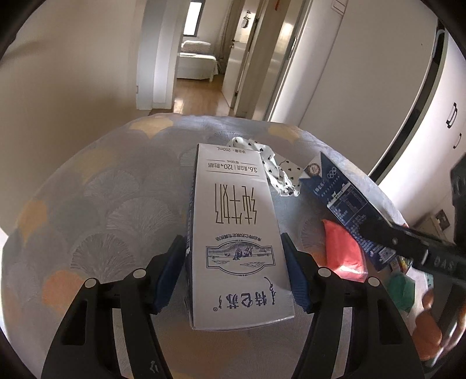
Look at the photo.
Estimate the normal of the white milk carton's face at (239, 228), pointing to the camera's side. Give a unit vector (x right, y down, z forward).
[0.19, -0.62, -0.76]
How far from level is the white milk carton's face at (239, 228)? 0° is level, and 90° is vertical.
3°
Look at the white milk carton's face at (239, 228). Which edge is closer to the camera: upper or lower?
The lower edge
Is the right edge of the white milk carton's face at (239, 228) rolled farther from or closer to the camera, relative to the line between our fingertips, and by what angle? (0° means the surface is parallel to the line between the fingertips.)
10° farther from the camera
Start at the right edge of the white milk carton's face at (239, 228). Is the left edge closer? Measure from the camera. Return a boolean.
True
